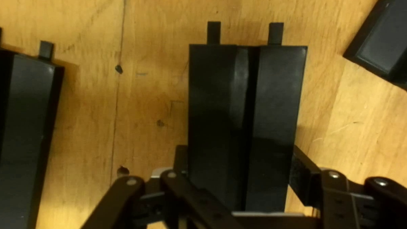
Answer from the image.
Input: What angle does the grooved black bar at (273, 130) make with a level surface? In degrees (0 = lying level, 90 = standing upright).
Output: 6°
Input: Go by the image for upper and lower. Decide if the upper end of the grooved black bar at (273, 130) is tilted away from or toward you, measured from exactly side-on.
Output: toward
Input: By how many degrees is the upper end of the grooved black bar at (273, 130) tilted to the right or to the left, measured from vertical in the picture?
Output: right by 7°
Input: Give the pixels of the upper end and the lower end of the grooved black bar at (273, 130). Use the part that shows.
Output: (284, 45) and (263, 214)
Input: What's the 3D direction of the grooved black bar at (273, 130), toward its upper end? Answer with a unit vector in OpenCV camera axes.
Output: [0.03, -0.96, -0.28]
